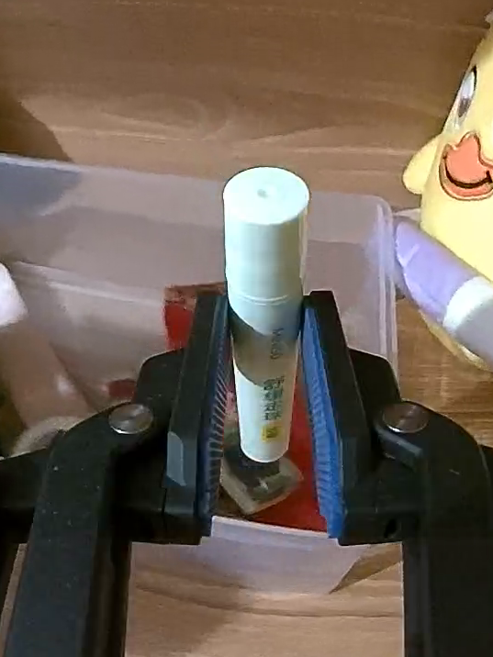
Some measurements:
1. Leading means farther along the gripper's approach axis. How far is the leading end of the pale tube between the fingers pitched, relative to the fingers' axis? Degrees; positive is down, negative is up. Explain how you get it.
Ends: lower [265, 462]; upper [268, 168]
Axis, upper to lower (right, down, forward): [0.02, 0.64, 0.77]
Fingers: [0.02, -0.52, 0.86]
Result: 71
